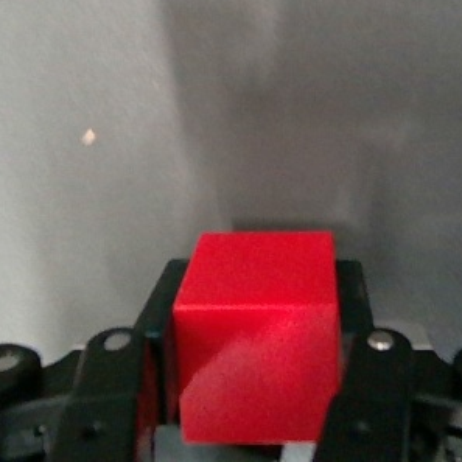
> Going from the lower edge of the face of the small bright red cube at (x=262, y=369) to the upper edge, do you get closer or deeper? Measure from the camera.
Closer.
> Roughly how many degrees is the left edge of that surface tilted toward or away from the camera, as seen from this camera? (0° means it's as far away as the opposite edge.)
Away by 6°.
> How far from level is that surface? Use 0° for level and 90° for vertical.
13°.
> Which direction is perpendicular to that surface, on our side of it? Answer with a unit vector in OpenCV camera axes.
[-0.13, 0.39, -0.91]
